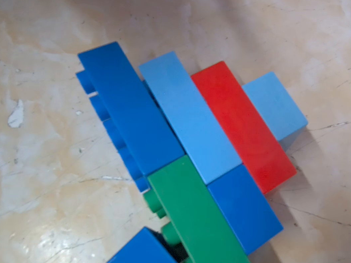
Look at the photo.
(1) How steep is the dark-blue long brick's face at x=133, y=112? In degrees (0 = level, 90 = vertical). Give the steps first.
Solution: Normal (right, down, forward): x=-0.07, y=-0.49, z=-0.87
Up: x=-0.10, y=-0.49, z=-0.87
Result: 1 degree.
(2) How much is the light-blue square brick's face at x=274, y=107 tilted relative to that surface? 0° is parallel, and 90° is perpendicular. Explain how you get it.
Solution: Normal (right, down, forward): x=-0.08, y=-0.45, z=-0.89
Other normal: x=-0.07, y=-0.49, z=-0.87
Result: 2 degrees.
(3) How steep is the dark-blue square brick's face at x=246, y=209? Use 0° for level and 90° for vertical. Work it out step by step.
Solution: Normal (right, down, forward): x=-0.10, y=-0.46, z=-0.88
Up: x=-0.10, y=-0.49, z=-0.87
Result: 2 degrees.
